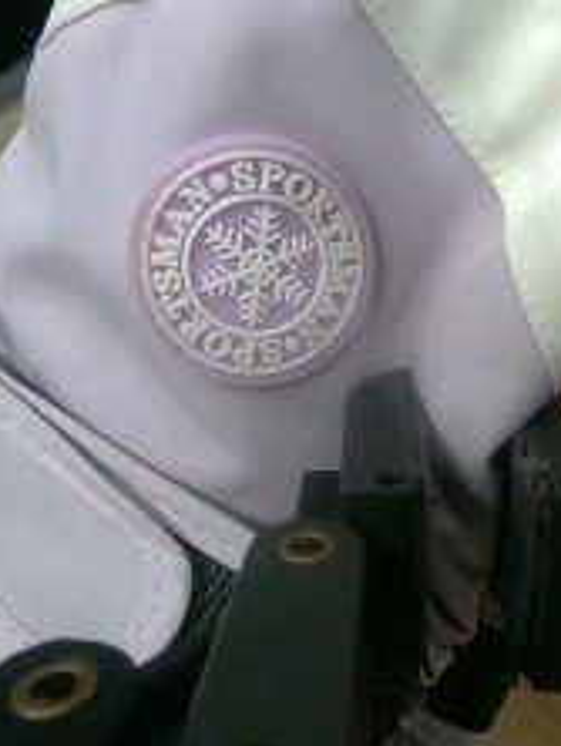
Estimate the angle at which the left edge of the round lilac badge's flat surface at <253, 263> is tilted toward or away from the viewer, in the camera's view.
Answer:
4 degrees away.
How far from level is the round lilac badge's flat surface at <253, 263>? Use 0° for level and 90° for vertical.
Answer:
42 degrees.
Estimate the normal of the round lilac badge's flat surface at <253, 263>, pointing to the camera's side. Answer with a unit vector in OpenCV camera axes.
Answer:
[-0.03, 0.03, -1.00]
